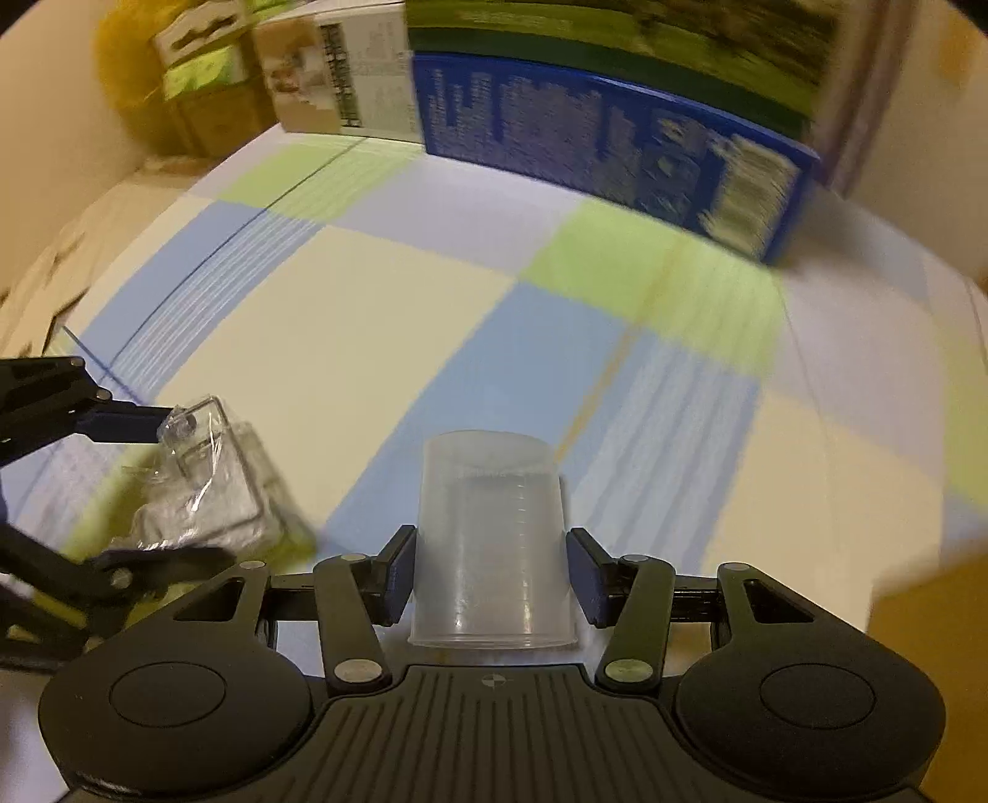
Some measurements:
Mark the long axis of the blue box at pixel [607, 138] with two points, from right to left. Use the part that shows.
[796, 219] and [405, 96]
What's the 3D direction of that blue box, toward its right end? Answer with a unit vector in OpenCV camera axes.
x=0.86, y=0.43, z=-0.28
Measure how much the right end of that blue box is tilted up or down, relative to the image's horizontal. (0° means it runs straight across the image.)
17° down
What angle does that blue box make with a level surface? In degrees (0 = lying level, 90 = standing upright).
1°
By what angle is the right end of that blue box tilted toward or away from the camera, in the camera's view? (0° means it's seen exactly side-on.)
18° toward the camera
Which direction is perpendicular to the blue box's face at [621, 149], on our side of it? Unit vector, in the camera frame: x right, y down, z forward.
x=-0.52, y=0.71, z=-0.48
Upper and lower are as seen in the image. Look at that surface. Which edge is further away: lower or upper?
the lower edge
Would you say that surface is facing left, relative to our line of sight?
yes
